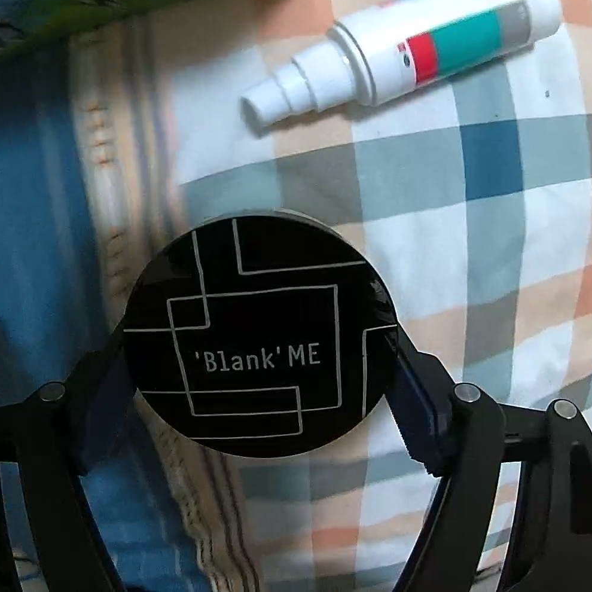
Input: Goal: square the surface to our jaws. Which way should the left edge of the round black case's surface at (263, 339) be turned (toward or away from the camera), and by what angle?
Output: Turn it toward the camera by 2 degrees.
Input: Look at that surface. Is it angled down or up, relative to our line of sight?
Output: Down.
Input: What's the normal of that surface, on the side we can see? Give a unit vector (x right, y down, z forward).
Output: (0.07, 0.34, -0.94)
